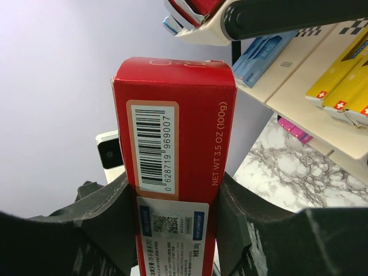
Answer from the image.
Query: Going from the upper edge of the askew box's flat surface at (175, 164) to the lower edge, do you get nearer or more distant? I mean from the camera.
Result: More distant
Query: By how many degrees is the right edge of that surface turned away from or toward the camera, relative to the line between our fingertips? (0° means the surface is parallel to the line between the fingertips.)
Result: Toward the camera by 2 deg
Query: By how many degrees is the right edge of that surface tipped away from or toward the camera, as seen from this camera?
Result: Toward the camera by 5 deg
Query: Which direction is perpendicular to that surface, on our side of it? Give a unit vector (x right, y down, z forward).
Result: [-0.04, 0.47, -0.88]
